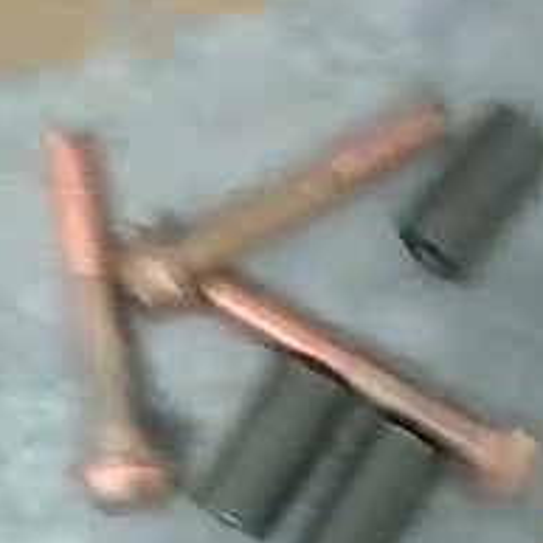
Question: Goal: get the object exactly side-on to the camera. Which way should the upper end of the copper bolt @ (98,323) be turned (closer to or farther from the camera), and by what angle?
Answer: Turn it 22° closer to the camera.

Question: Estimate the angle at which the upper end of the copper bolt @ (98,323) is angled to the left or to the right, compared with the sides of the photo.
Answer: 10° to the left.

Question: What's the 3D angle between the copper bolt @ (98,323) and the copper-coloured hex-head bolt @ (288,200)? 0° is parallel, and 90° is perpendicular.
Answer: 64°.

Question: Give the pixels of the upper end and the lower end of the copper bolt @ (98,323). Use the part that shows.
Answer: (64,127) and (129,508)

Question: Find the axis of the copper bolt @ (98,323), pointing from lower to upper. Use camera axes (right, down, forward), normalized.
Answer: (-0.14, -0.91, 0.39)

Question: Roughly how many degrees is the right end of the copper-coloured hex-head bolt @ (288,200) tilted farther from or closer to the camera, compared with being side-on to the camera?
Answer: 14° farther from the camera.

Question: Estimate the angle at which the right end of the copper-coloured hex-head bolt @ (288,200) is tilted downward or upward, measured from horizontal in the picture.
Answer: 30° upward.

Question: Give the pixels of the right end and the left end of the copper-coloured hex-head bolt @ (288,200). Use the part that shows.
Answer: (444,111) and (127,291)

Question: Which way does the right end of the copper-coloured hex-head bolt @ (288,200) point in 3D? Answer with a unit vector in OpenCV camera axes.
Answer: (0.83, -0.52, 0.20)

